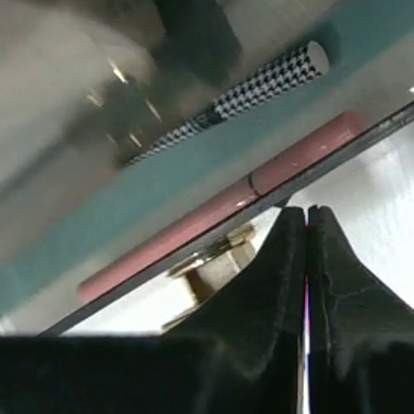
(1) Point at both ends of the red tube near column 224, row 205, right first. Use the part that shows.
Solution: column 359, row 118 and column 79, row 298
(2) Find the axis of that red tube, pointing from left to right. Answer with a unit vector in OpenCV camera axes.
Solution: [0.66, -0.43, -0.62]
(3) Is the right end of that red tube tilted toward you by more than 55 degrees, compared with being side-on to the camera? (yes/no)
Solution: No
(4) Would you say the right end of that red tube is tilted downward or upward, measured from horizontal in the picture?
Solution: Up
